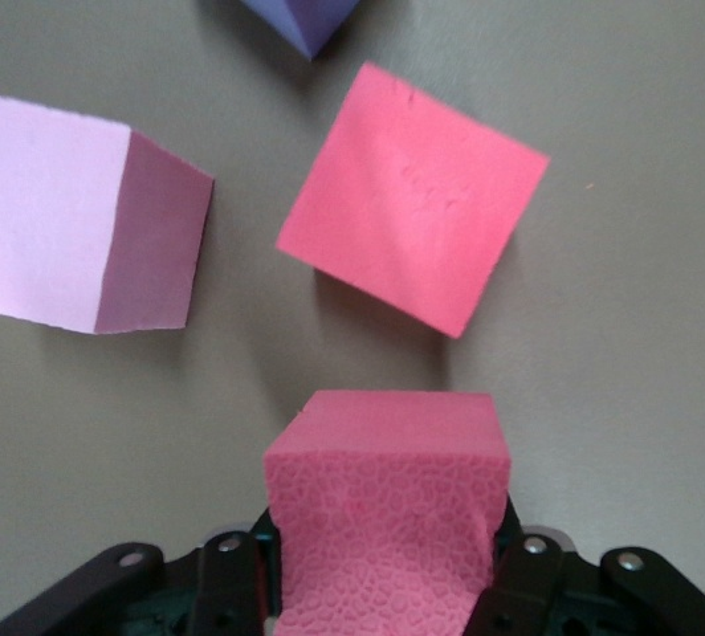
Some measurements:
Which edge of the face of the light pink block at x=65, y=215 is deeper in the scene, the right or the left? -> The left edge
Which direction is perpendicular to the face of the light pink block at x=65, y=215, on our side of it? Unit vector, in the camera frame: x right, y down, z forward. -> (-0.11, 0.03, -0.99)
